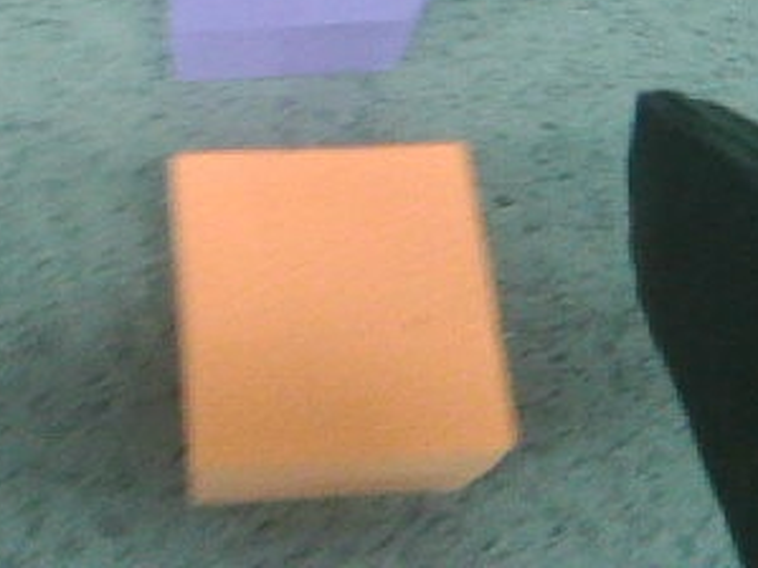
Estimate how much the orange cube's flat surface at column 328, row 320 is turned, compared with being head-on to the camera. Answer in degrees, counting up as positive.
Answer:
13
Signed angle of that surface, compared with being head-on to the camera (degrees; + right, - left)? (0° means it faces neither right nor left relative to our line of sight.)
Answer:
5
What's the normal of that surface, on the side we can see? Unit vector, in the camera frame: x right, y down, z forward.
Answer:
[0.13, -0.25, -0.96]
